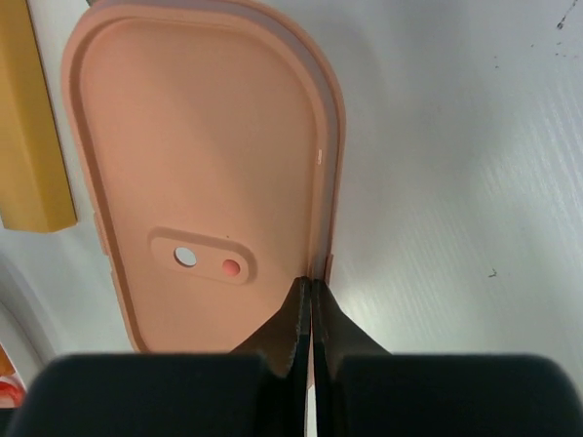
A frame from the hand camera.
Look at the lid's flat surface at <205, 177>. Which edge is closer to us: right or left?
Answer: Right.
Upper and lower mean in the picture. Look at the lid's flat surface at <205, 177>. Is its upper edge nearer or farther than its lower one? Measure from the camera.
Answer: Nearer.
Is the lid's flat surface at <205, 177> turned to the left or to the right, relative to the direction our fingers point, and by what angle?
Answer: 14 deg left.
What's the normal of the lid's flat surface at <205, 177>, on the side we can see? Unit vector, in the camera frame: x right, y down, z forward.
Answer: x=-0.27, y=0.41, z=-0.87
